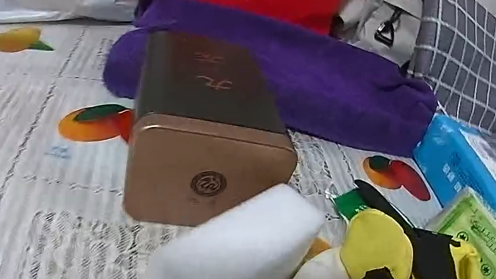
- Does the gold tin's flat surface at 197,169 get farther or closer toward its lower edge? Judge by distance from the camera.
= Farther.
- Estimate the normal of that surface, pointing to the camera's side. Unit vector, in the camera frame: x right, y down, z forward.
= [0.18, 0.58, -0.79]
